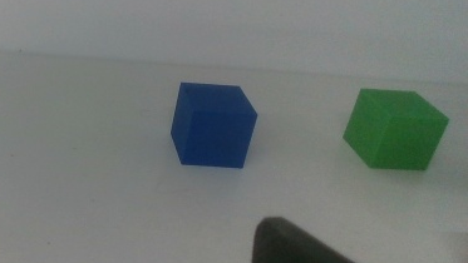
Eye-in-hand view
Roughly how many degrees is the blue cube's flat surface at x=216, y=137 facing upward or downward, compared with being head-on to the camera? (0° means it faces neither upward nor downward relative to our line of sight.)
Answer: 34° downward
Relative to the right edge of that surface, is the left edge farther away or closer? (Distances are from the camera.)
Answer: closer
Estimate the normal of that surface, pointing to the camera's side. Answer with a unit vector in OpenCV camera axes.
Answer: (0.18, 0.54, -0.82)
